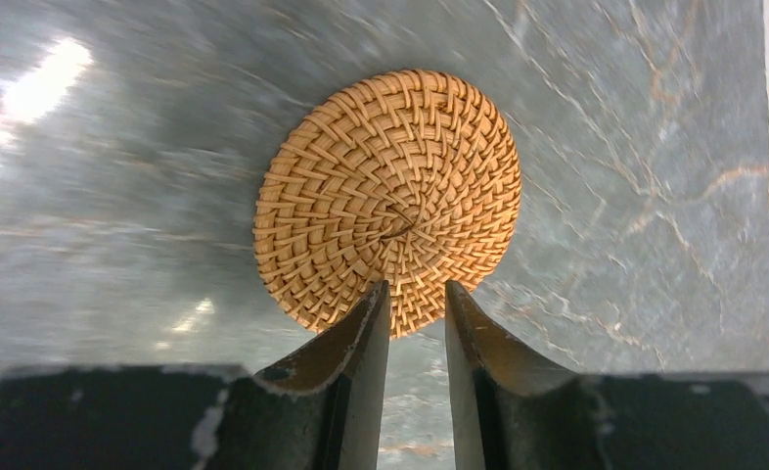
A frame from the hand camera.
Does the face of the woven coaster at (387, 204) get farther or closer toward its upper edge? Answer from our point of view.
Closer.
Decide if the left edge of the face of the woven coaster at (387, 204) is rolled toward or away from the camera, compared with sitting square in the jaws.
Toward.
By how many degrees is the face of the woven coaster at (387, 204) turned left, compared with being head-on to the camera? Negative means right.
-24
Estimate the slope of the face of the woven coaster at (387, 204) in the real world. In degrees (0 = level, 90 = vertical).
5 deg.
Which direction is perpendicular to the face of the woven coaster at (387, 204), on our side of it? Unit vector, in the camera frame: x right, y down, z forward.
(0.38, 0.35, -0.86)
